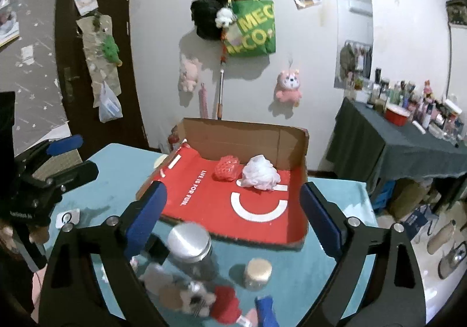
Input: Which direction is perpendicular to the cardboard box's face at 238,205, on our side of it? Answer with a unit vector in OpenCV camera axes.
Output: (-0.02, -0.80, -0.60)
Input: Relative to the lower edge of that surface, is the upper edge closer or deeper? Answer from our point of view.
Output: deeper
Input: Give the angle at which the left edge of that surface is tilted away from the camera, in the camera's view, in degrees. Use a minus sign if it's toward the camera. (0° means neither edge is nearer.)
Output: 0
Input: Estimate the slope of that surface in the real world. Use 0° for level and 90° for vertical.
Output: 2 degrees
